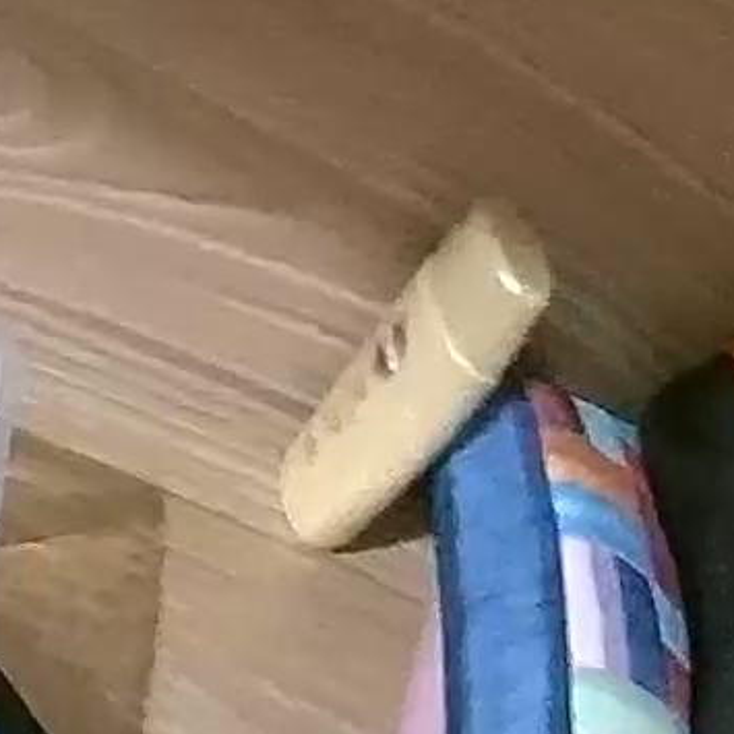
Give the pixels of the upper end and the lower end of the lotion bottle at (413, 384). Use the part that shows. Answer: (525, 224) and (290, 538)
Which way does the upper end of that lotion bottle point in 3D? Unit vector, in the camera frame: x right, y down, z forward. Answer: [0.54, -0.67, -0.51]
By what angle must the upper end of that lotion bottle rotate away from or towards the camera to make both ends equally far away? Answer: Turn it 30 deg away from the camera.
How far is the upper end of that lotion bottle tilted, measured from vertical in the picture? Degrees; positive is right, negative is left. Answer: 37
